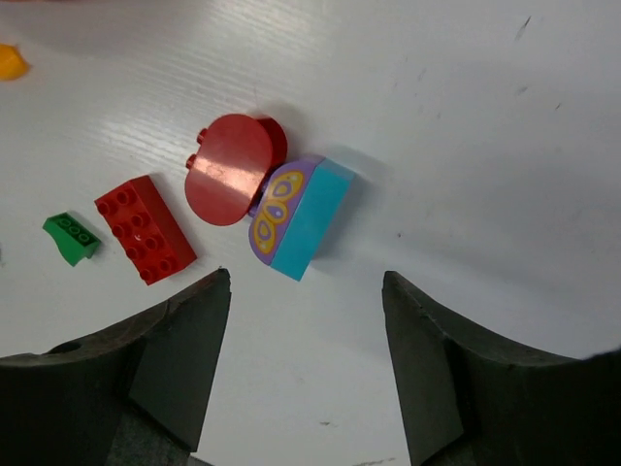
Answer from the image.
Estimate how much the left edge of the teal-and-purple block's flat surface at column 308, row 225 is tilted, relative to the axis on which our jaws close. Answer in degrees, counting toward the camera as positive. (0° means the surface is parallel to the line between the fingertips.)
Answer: -6
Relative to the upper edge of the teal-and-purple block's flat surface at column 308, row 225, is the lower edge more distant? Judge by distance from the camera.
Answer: yes
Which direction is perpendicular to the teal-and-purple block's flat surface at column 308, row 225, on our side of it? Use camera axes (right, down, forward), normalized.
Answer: [-0.14, 0.32, -0.94]
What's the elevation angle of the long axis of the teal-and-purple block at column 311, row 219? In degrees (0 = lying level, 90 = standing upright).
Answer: 1°
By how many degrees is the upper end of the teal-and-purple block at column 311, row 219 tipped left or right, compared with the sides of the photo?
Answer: 26° right
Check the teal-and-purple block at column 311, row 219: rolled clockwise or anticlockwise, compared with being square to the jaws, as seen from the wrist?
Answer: clockwise
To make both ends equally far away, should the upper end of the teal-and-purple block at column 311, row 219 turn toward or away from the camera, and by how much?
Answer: turn it 19° away from the camera
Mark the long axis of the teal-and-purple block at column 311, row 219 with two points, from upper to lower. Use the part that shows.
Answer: column 338, row 164 and column 284, row 274
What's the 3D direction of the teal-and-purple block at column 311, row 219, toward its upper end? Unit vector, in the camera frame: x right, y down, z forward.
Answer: [0.42, -0.84, -0.35]
